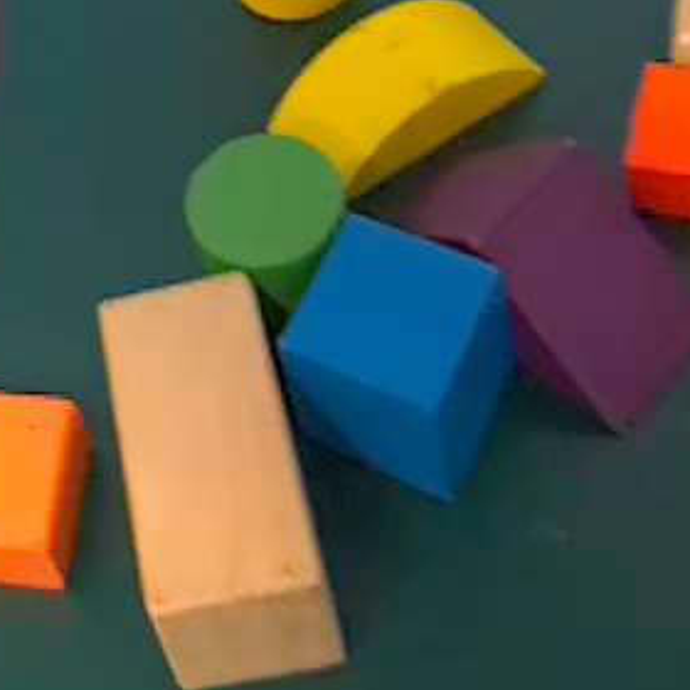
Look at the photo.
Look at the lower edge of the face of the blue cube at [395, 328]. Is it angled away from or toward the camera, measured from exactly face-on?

Toward the camera

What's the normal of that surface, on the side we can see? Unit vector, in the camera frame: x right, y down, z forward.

(-0.11, -0.54, -0.84)

